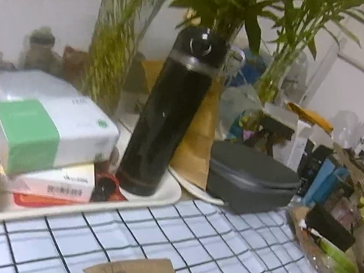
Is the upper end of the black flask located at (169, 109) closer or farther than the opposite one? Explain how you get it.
Ends: upper (208, 28); lower (130, 192)
Axis, lower to upper (right, down, forward): (0.43, -0.85, -0.30)
Result: Closer
